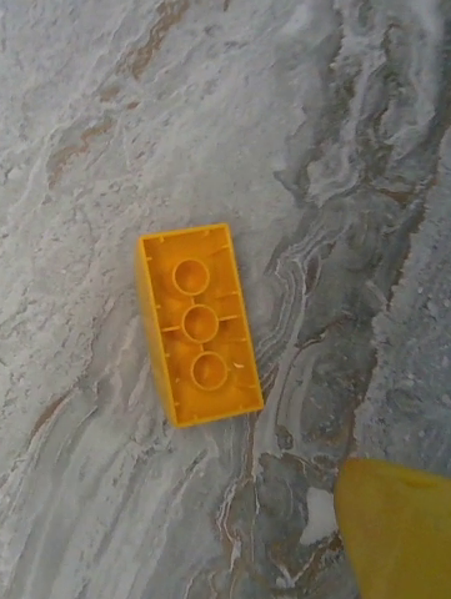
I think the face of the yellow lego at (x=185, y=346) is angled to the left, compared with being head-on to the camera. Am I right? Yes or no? No.
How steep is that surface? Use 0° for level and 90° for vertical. 6 deg.
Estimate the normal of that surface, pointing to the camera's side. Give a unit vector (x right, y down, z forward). (0.26, -0.08, -0.96)
